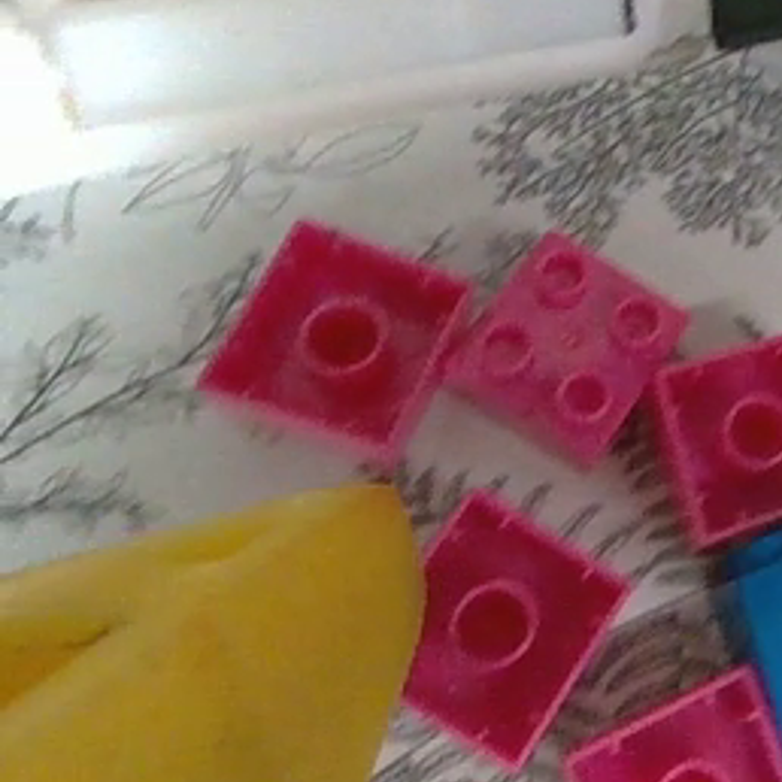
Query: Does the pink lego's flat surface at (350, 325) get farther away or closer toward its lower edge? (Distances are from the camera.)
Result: Closer.
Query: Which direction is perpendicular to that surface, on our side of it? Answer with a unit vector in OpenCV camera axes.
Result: (-0.05, -0.13, -0.99)
